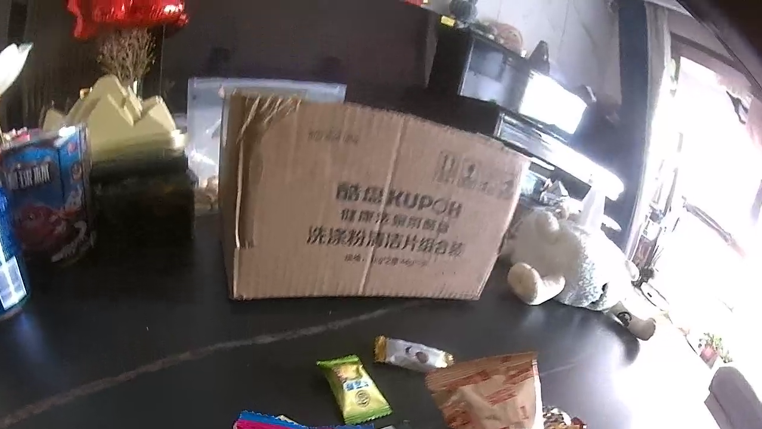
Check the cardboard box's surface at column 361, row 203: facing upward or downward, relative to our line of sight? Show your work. Normal (right, down, forward): [0.38, 0.40, -0.84]
Result: Downward.
